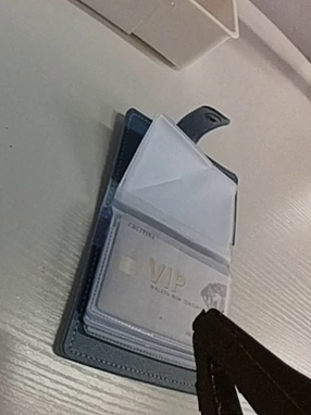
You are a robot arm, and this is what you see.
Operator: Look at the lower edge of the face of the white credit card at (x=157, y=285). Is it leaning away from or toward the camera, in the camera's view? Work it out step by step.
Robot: Normal (right, down, forward): [0.62, -0.33, -0.71]
Result: toward the camera
